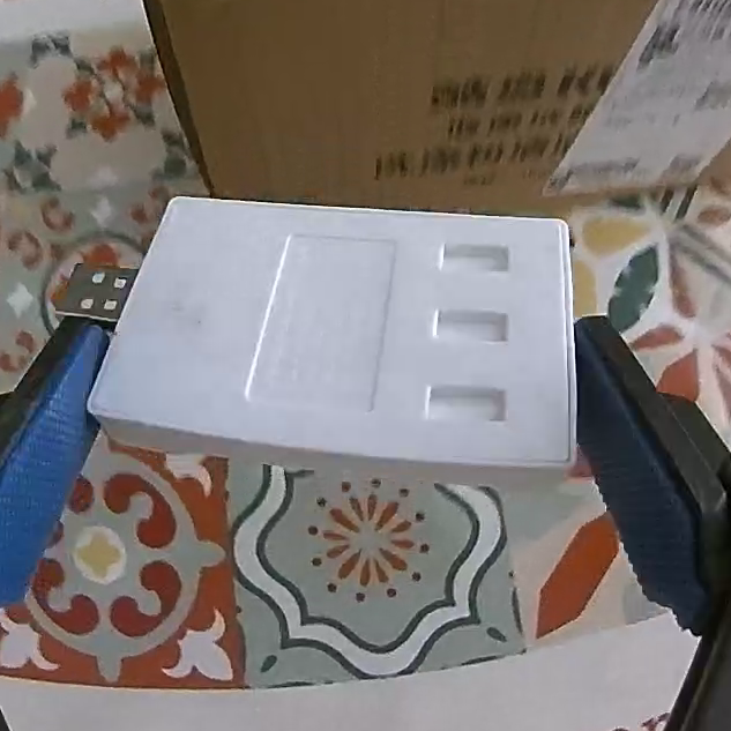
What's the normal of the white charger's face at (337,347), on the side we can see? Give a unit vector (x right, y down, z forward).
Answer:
[-0.02, -0.42, -0.91]
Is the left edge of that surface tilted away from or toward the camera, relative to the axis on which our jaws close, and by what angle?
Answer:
4 degrees away from the camera
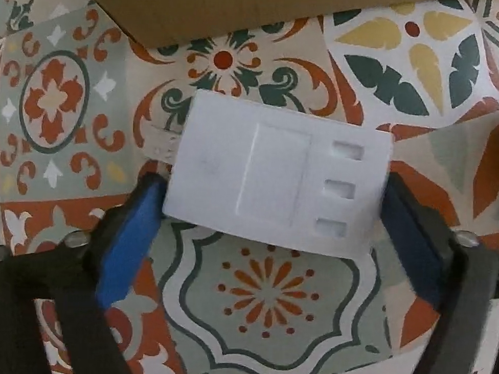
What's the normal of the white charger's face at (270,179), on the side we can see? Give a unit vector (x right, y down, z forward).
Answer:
[-0.06, 0.01, -1.00]
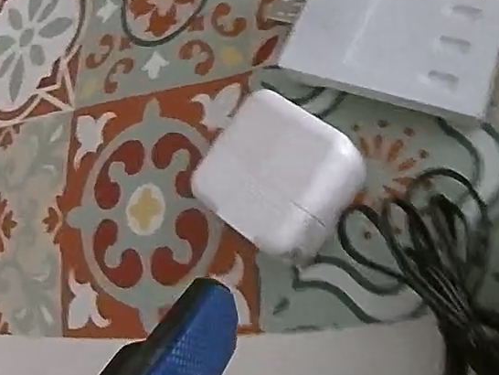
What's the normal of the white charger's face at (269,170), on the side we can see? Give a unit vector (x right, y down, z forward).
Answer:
[-0.39, -0.28, -0.88]
